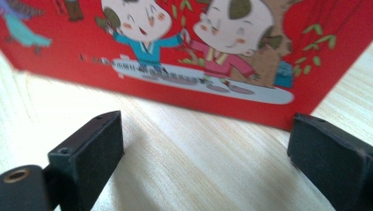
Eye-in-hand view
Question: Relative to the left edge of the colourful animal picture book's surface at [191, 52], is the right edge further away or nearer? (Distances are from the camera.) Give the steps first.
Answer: Normal (right, down, forward): [-0.25, 0.71, -0.66]
Result: nearer

